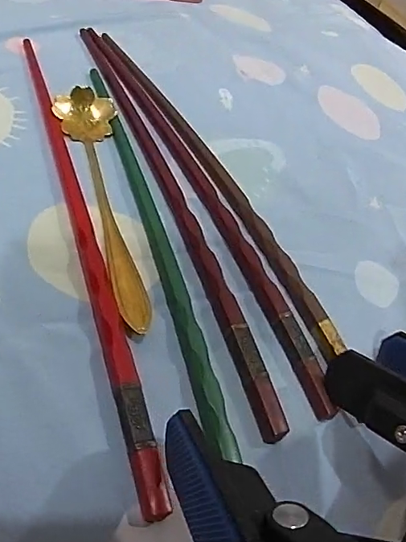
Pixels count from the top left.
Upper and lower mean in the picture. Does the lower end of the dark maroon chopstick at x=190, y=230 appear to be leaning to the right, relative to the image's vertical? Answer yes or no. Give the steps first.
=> Ends: lower x=277, y=441; upper x=83, y=29
Result: yes
